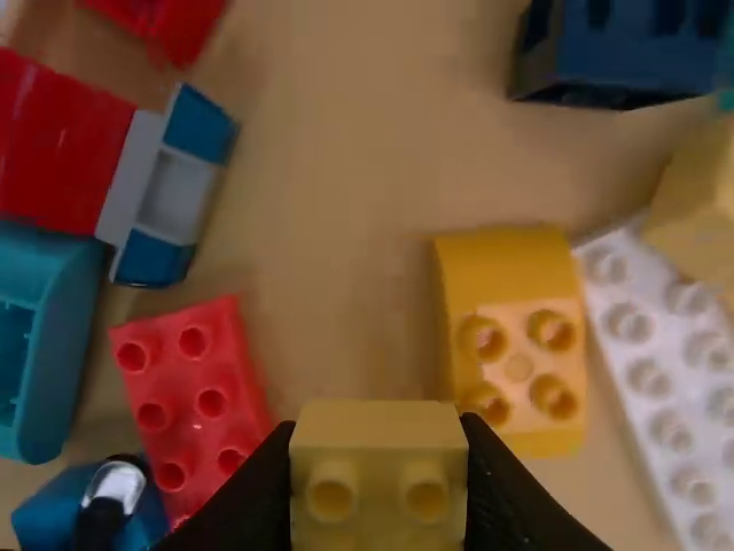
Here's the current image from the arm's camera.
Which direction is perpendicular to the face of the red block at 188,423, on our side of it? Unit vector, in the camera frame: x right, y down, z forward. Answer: x=-0.02, y=0.07, z=-1.00
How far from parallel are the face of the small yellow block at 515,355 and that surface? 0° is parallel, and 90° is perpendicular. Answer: 4 degrees
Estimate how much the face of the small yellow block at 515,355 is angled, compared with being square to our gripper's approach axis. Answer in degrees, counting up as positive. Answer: 24
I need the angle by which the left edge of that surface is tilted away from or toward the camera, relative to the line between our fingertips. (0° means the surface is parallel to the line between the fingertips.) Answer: toward by 2 degrees
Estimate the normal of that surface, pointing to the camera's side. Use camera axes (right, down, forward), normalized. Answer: x=0.02, y=0.02, z=-1.00
